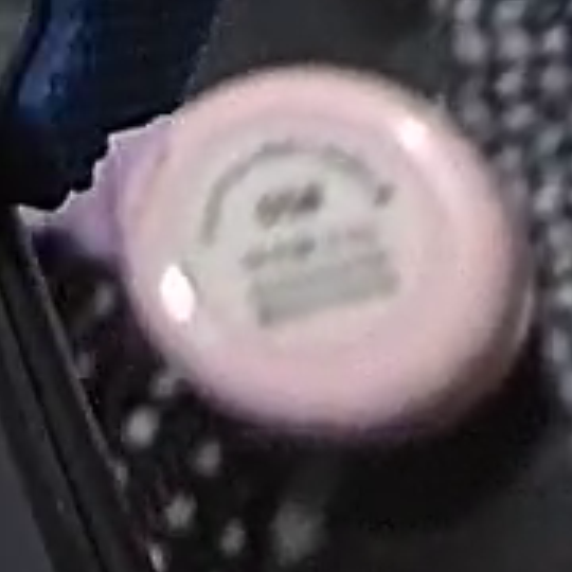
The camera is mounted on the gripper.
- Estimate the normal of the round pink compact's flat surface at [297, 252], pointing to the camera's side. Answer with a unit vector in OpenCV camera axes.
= [-0.25, -0.16, -0.95]
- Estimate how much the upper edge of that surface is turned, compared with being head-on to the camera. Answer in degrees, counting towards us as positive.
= -11
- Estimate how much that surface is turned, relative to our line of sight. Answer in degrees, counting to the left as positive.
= 15
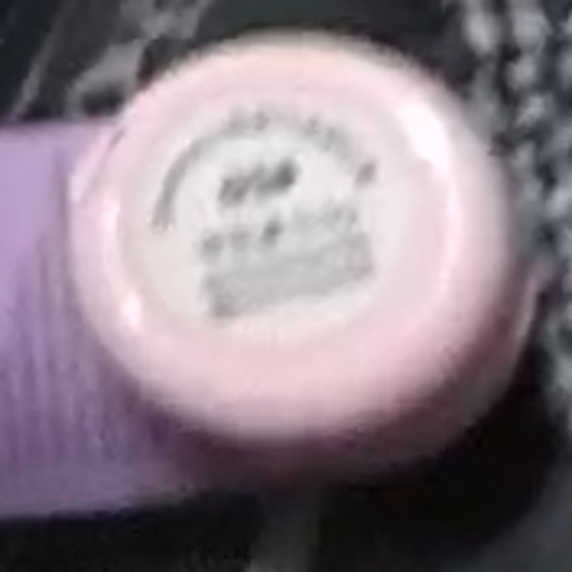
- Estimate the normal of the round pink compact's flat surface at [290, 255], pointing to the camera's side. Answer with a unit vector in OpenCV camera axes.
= [-0.26, -0.30, -0.92]
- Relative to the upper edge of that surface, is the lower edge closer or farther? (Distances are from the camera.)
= closer
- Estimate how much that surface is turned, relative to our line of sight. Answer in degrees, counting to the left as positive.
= 16
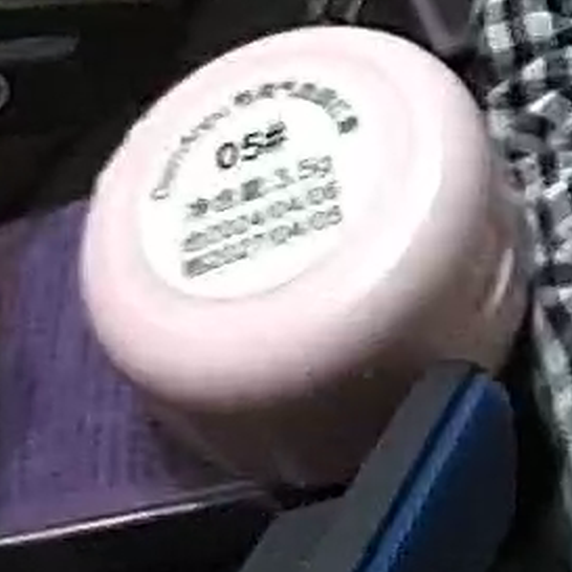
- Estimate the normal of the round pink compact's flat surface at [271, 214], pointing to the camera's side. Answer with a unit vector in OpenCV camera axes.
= [-0.45, -0.51, -0.73]
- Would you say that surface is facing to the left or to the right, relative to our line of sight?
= left
